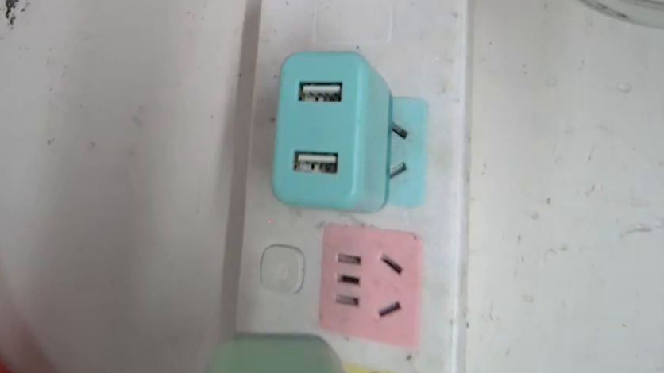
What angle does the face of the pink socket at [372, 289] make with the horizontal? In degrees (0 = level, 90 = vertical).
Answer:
0°
